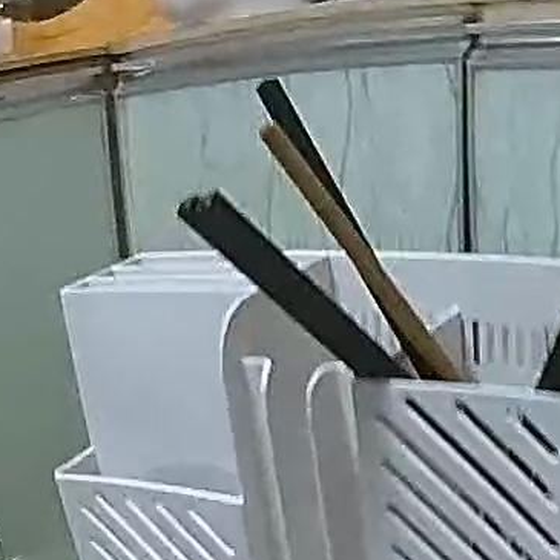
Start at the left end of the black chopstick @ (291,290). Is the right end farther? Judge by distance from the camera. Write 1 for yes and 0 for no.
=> 1
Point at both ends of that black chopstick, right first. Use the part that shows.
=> (395,384) and (188,196)
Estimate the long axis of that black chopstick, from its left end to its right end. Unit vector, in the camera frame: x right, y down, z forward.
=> [0.69, 0.63, 0.35]
